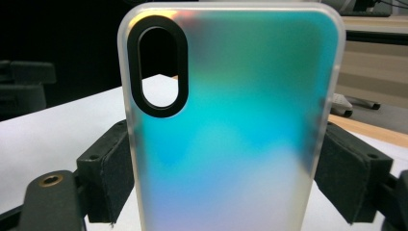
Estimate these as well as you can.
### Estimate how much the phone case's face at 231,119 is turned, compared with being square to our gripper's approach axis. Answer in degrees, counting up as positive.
-3

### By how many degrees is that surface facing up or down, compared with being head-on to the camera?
23° down

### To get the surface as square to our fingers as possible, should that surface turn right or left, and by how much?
0°

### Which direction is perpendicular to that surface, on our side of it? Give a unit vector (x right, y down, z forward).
[0.00, 0.36, -0.93]

